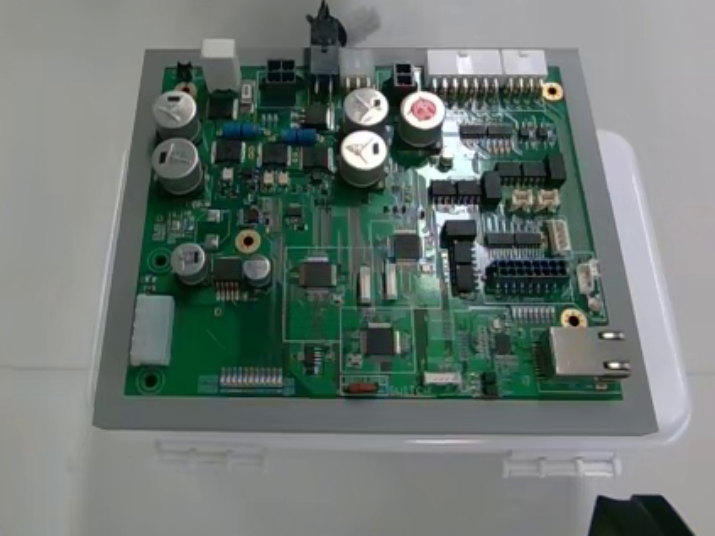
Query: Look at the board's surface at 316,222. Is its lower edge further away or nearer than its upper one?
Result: Nearer
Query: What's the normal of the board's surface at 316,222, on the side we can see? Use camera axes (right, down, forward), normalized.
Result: [0.05, -0.32, -0.95]
